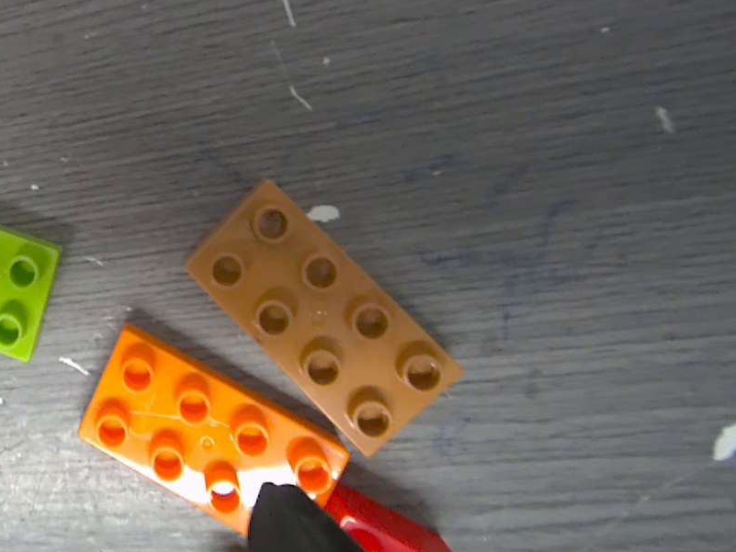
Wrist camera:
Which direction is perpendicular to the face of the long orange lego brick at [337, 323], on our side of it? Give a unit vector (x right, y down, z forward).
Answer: x=0.24, y=0.16, z=-0.96
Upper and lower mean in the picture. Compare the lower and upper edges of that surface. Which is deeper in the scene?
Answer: the lower edge
